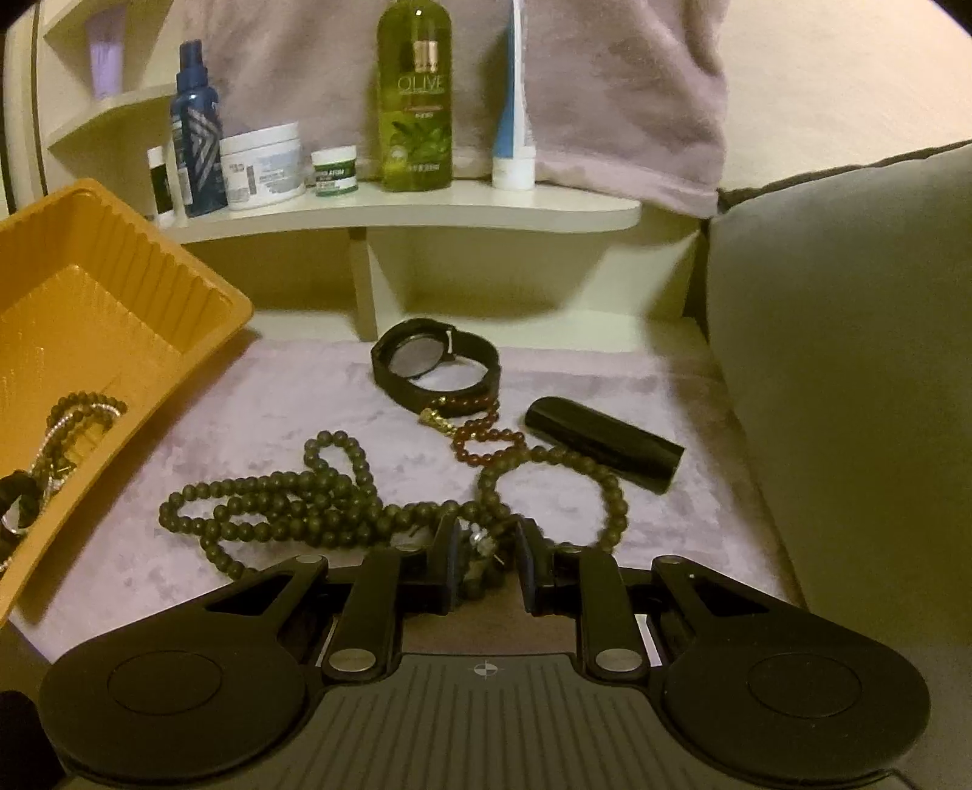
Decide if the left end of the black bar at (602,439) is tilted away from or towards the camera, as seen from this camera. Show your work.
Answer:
Ends: left (529,405); right (675,473)
Axis, right to left (right, down, forward): x=-0.80, y=-0.37, z=0.48
Result: Away.
